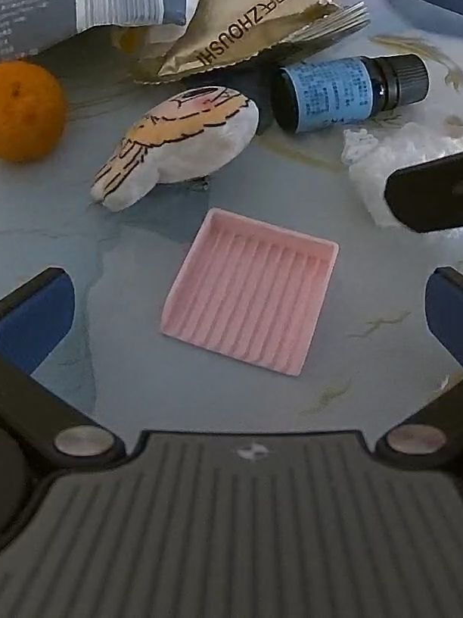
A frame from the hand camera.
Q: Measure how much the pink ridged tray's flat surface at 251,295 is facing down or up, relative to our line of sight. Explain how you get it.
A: Normal (right, down, forward): [0.01, -0.43, -0.90]
Result: 27 deg up
